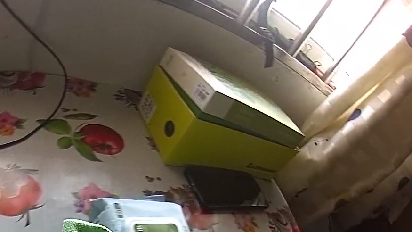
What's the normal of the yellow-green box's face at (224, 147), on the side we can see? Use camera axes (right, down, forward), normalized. (0.40, 0.64, -0.65)
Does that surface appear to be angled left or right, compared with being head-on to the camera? right
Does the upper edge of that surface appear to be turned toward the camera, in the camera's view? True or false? true
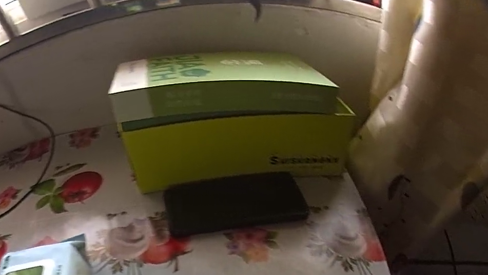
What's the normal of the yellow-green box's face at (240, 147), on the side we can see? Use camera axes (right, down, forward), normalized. (0.22, 0.53, -0.82)
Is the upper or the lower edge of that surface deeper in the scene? the lower edge
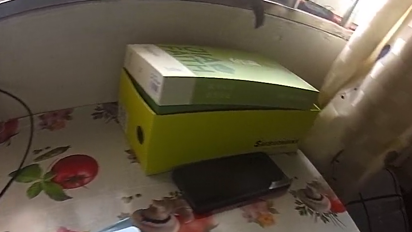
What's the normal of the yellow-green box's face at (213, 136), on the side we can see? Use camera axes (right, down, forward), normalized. (0.43, 0.56, -0.70)
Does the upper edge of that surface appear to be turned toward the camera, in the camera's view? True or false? true
